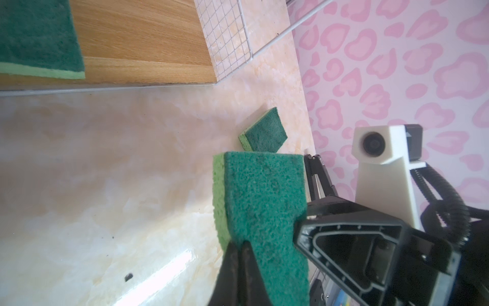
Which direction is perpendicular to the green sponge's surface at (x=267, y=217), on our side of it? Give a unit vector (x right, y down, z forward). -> (0.58, -0.09, -0.81)
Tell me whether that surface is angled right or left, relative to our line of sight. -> Right
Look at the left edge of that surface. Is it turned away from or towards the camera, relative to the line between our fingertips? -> Towards
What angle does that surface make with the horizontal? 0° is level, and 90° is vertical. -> 13°
